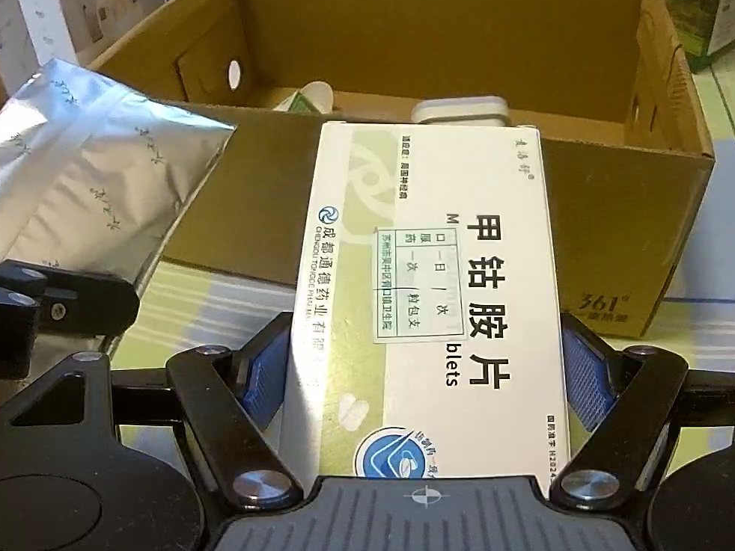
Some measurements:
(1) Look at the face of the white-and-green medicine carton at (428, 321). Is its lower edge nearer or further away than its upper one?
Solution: Nearer.
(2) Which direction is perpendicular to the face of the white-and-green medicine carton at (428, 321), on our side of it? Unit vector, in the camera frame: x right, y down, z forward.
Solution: x=-0.08, y=-0.44, z=-0.89
